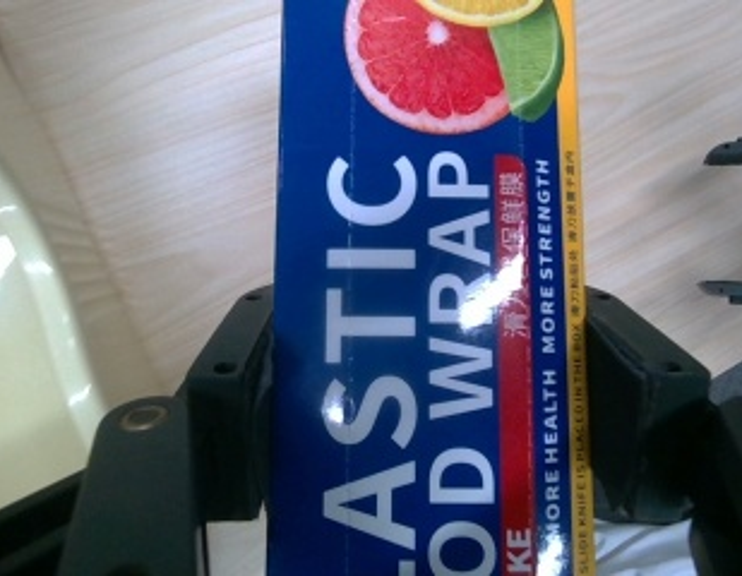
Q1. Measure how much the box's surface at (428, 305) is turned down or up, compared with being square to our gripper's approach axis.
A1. up by 25°

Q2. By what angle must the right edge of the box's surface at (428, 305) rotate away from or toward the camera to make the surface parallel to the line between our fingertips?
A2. turn it toward the camera by 3°

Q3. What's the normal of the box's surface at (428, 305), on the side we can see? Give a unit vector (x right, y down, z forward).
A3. (0.05, -0.13, -0.99)

